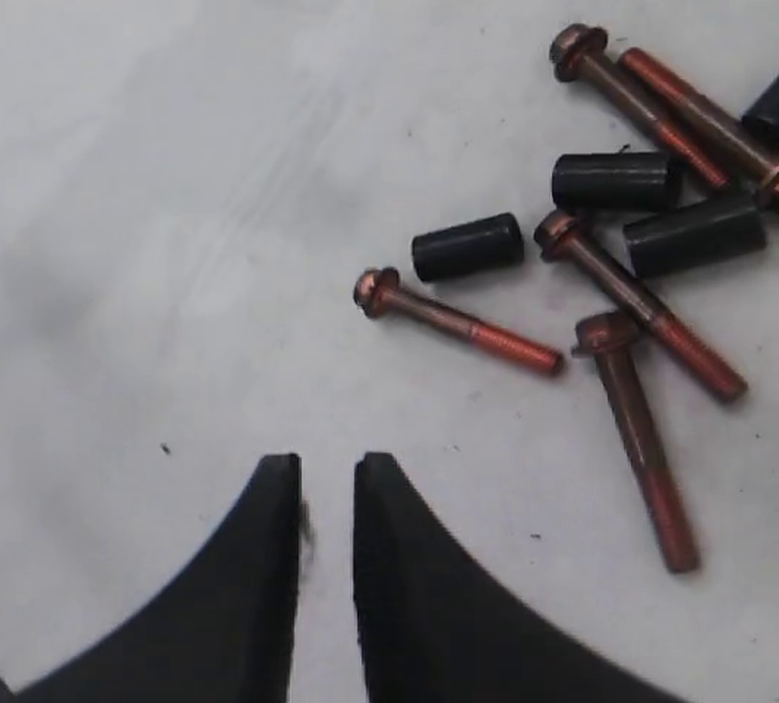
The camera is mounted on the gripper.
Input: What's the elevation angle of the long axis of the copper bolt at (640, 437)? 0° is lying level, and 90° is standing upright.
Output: 5°.
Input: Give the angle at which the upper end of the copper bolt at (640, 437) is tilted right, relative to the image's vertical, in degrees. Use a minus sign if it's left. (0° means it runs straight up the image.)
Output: -19
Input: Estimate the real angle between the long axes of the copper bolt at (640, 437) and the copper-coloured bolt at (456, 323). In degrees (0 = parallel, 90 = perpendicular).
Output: 48°.
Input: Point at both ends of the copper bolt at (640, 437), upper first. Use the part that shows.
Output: (597, 315) and (687, 571)
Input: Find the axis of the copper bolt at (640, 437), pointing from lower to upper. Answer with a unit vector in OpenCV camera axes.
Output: [-0.22, -0.94, 0.27]
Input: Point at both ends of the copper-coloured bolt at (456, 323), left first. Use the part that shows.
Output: (357, 280) and (561, 369)
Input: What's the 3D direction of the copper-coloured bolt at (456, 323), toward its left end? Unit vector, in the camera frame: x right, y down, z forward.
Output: [-0.79, -0.39, 0.48]
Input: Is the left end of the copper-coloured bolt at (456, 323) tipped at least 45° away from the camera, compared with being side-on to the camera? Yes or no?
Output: No.
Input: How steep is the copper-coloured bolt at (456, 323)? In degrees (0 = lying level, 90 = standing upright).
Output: 0°.
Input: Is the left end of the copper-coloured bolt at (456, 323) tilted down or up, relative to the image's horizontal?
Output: Up.
